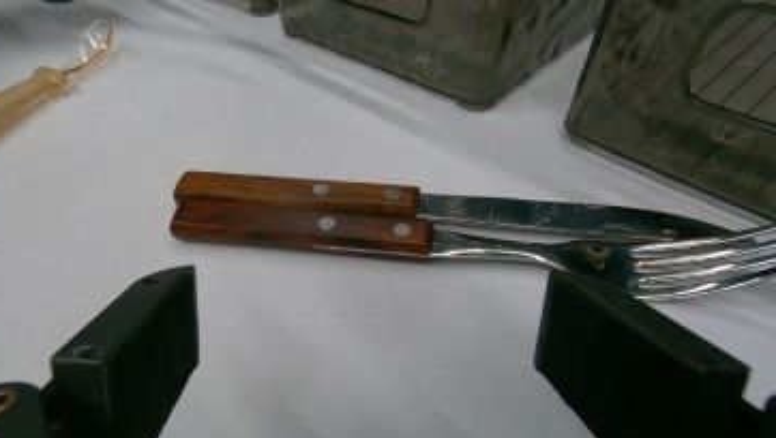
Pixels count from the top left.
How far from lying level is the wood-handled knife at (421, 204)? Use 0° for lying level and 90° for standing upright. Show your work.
Ends: right (727, 234); left (175, 181)
Axis, left to right (right, down, forward): x=0.99, y=0.11, z=-0.04
Up: x=-0.02, y=-0.70, z=-0.72
Result: 4 degrees
